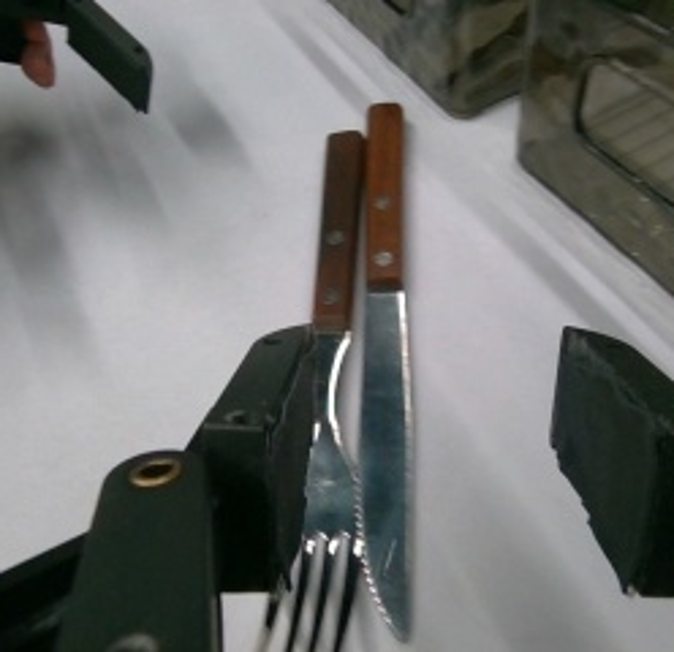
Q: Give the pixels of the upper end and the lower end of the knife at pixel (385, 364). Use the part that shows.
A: (385, 104) and (385, 639)
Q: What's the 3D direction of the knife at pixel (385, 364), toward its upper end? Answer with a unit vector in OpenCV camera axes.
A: x=0.04, y=-0.86, z=0.52
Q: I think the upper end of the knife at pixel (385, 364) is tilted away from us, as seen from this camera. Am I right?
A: Yes.
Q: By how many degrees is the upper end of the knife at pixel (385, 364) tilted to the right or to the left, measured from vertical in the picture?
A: 0°.
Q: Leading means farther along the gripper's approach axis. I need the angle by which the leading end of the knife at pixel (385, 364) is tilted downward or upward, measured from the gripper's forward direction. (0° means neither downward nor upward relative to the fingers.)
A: Upward by 41°.
